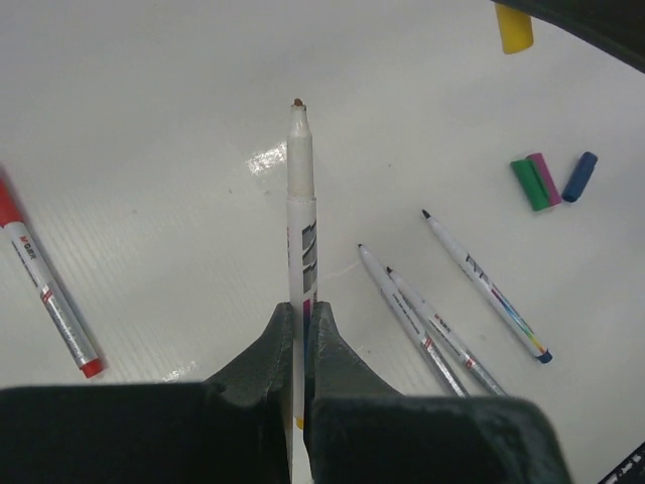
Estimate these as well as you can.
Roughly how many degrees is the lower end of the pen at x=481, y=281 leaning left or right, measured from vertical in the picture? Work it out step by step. Ends: lower x=548, y=362; upper x=422, y=210
Result: 40 deg right.
